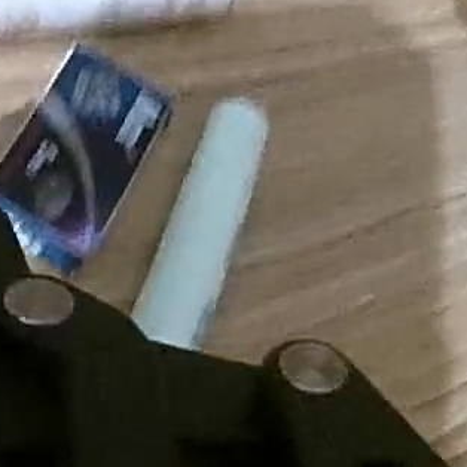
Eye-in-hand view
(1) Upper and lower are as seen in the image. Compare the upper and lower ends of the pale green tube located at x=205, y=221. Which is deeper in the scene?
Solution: The upper end.
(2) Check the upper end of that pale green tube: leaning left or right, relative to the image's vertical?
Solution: Right.
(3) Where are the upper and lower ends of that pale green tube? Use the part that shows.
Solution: x=244, y=97 and x=159, y=342
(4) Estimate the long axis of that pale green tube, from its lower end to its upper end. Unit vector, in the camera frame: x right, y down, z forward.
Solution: (0.23, -0.79, 0.57)
